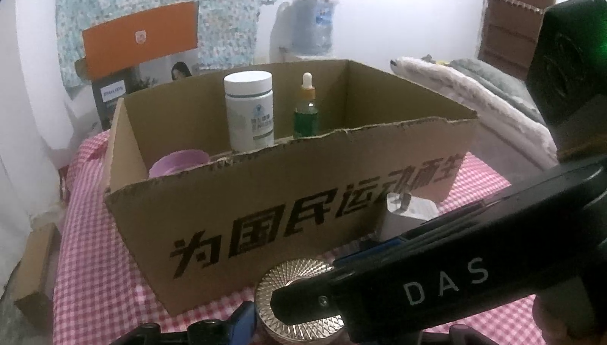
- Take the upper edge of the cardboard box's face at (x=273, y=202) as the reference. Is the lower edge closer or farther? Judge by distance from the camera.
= farther
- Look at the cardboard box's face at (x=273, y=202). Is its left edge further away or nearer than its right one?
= nearer
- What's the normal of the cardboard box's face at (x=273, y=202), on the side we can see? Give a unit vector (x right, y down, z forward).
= (0.50, 0.51, -0.70)
